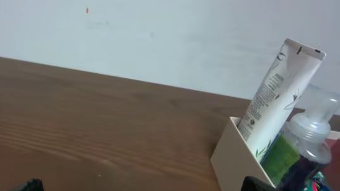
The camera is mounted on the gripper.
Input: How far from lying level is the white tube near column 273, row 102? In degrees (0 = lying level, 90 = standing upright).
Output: 80 degrees
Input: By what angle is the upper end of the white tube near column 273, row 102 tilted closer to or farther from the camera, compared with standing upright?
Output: 10 degrees farther from the camera
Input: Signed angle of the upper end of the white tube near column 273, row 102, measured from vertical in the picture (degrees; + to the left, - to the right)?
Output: -28
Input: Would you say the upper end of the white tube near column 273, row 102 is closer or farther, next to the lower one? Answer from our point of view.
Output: closer
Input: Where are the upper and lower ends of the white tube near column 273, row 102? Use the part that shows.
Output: column 305, row 42 and column 245, row 154
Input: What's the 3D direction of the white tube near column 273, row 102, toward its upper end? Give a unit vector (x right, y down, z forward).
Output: (0.29, -0.92, -0.27)
